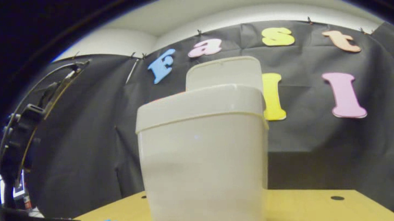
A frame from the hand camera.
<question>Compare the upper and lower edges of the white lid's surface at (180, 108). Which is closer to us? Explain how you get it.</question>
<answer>Normal (right, down, forward): [-0.41, -0.25, -0.88]
Result: lower</answer>
